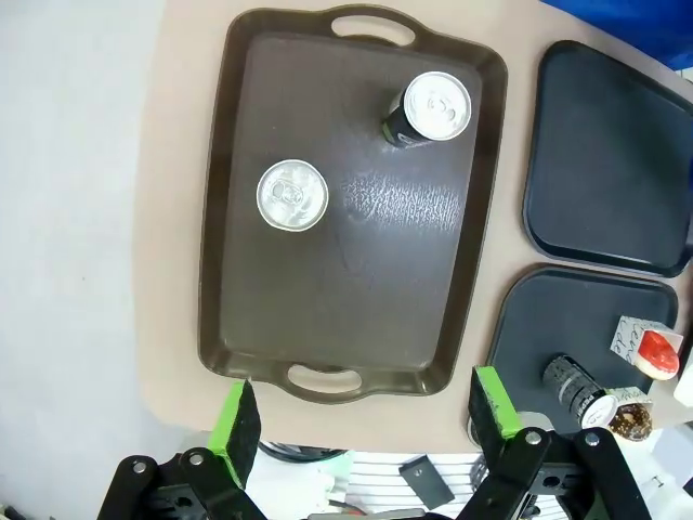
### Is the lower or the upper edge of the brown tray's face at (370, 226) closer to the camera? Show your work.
Normal (right, down, forward): x=0.04, y=0.24, z=-0.97
Result: The upper edge.

